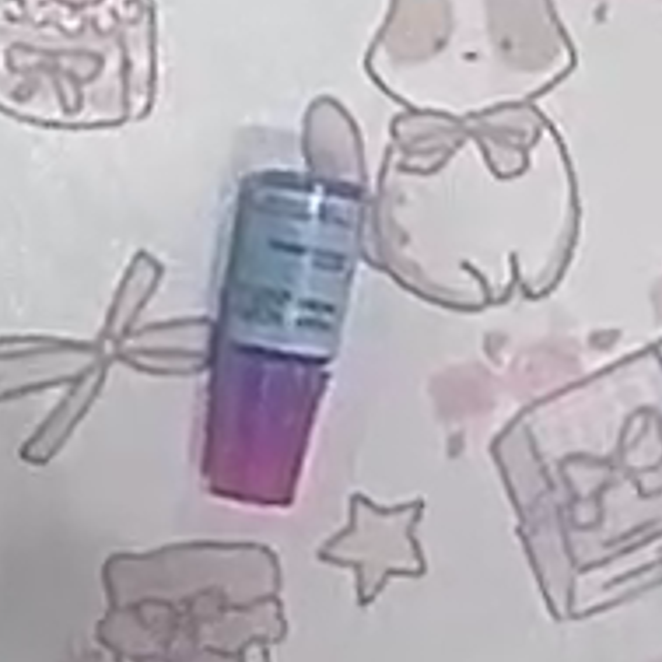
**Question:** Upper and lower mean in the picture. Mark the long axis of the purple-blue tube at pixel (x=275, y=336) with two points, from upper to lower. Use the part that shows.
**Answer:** (x=303, y=167) and (x=245, y=505)

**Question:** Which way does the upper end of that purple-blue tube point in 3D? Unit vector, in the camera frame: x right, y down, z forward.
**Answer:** [0.16, -0.98, -0.10]

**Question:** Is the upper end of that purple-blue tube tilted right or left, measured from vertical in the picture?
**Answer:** Right.

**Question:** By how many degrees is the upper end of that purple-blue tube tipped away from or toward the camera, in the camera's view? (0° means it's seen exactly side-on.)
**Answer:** 6° toward.

